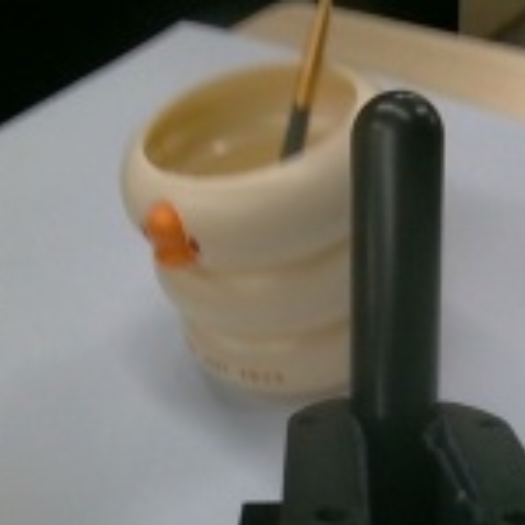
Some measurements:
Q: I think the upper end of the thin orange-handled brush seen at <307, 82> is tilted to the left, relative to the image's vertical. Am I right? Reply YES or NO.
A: NO
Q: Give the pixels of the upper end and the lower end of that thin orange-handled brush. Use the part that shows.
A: <329, 1> and <287, 157>
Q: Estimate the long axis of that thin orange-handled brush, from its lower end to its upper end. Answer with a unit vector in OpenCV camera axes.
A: [0.27, -0.96, -0.08]
